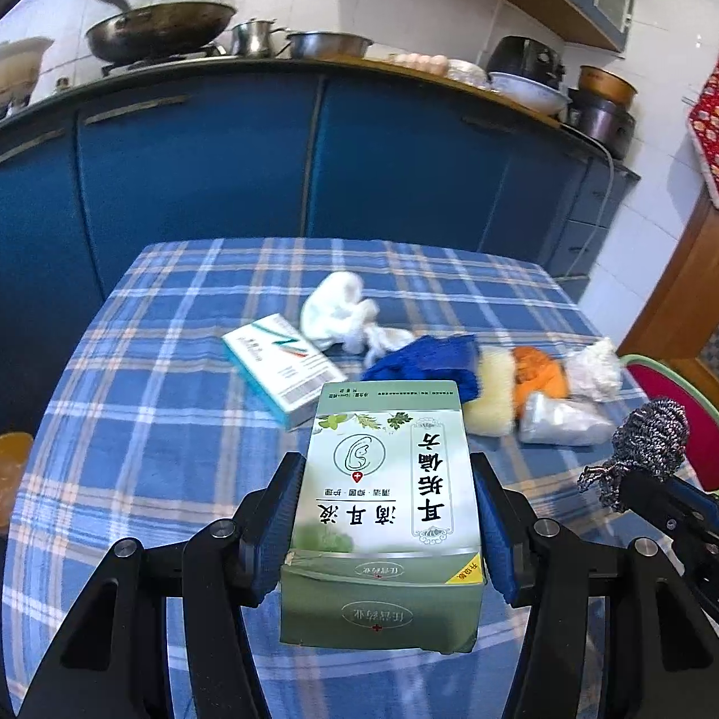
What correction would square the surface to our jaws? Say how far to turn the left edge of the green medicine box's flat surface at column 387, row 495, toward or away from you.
turn it 4 degrees toward me
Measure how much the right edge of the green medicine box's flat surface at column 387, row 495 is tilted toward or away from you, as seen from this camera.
4 degrees toward
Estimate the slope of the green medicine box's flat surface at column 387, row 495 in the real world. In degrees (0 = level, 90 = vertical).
14 degrees
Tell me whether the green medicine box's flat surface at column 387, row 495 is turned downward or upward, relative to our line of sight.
up
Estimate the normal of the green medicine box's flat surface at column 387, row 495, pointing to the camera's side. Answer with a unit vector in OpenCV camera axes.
x=-0.10, y=-0.81, z=-0.58
